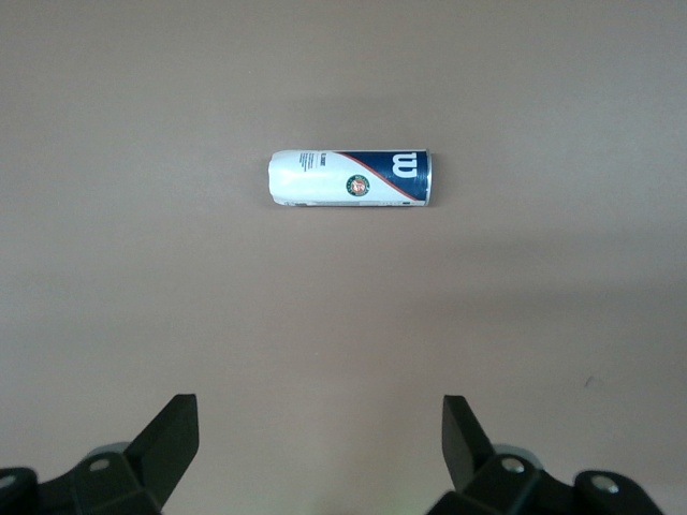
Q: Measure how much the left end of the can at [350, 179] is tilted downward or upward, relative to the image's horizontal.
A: 1° upward
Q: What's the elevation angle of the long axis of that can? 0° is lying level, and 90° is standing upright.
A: 1°
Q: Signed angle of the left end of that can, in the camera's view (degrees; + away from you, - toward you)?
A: 4
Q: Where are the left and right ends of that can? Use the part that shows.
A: [269, 177] and [431, 181]
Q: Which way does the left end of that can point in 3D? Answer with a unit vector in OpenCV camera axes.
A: (-1.00, -0.04, 0.08)
